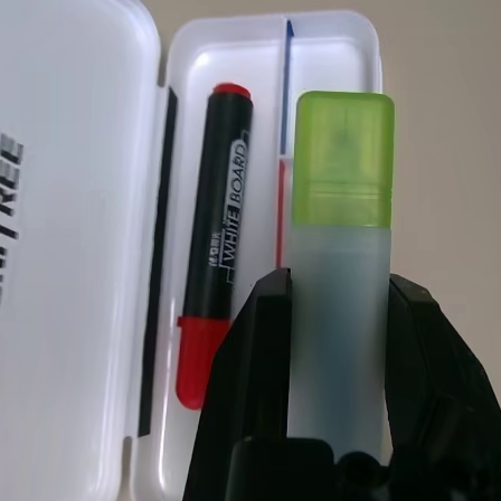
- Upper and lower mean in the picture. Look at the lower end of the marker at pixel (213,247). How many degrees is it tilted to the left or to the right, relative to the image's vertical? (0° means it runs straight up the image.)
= Left by 7°
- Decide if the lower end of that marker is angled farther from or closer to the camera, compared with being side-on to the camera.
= Closer
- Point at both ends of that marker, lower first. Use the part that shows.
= (193,408) and (233,83)
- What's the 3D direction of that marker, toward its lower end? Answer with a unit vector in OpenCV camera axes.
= x=-0.11, y=0.97, z=-0.20
